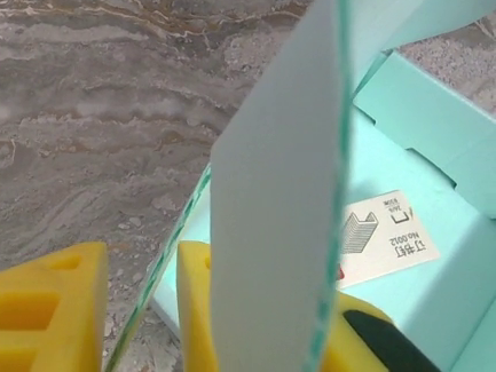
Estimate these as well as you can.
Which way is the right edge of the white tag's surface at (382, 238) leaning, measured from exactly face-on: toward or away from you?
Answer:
Away from me.
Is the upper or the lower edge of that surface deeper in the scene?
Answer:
The upper edge.
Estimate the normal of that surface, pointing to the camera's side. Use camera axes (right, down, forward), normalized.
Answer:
[0.24, -0.36, -0.90]
